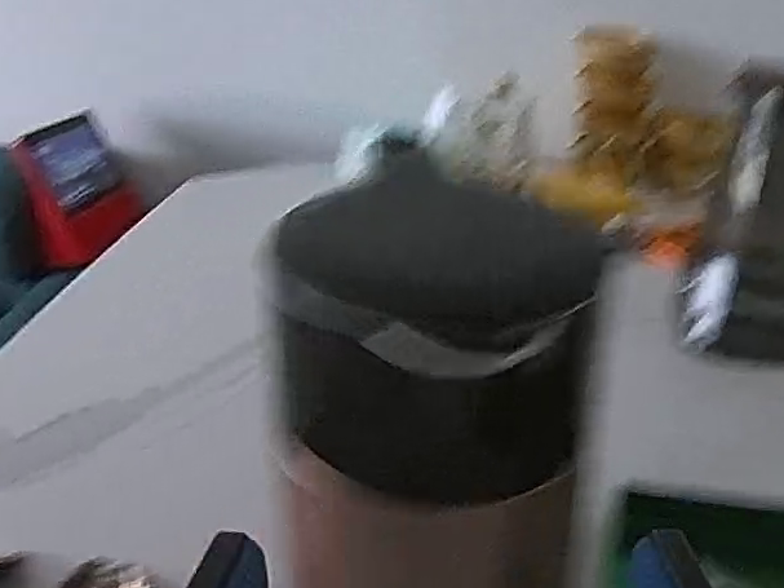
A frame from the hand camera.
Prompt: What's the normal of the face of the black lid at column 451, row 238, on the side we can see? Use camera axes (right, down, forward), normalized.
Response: x=0.02, y=-0.87, z=-0.49

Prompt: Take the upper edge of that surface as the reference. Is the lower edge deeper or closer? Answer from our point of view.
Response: Closer

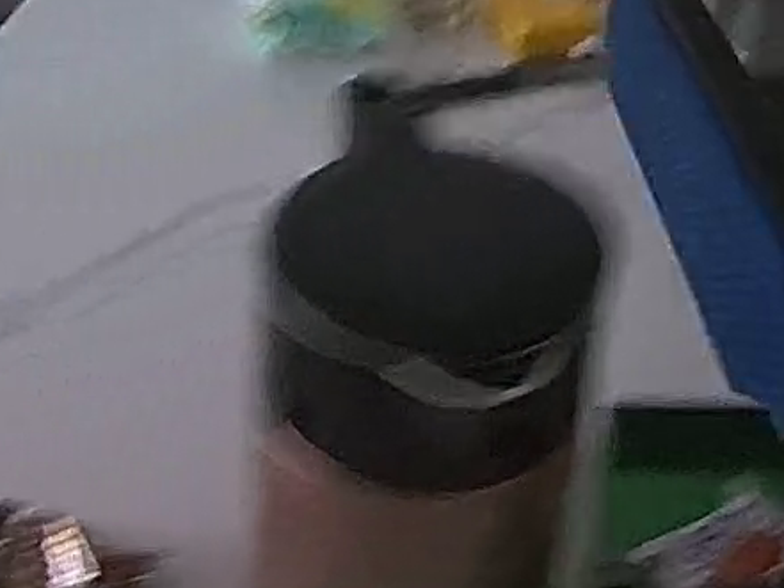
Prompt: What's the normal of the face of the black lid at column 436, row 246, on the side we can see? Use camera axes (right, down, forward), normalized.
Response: x=0.03, y=-0.75, z=-0.66

